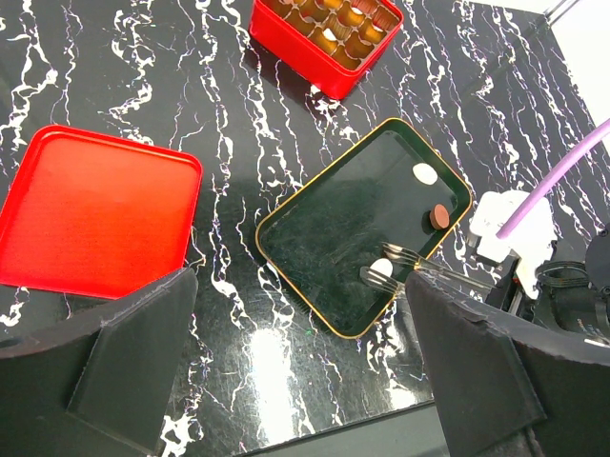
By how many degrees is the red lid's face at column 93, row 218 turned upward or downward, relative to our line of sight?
21° up

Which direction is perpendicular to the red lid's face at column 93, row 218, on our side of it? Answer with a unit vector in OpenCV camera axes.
(0.30, -0.33, -0.90)

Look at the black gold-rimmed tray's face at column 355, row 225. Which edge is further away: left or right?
right

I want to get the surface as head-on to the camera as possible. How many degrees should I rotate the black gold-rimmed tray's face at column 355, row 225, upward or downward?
turn it 21° down

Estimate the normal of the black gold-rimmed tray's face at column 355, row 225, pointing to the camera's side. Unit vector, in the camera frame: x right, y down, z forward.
(0.29, -0.32, -0.90)

